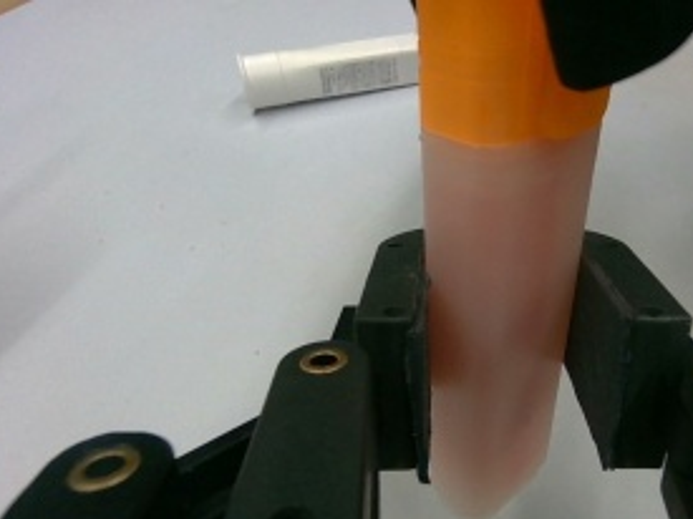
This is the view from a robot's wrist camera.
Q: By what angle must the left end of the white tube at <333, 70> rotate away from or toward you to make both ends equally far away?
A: turn it away from me by 7 deg
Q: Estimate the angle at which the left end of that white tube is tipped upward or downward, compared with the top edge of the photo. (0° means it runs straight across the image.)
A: down by 8 deg
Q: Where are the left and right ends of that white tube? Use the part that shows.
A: <243, 84> and <419, 58>
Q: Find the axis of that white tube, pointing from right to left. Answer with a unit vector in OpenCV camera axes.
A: [-0.97, 0.24, -0.08]
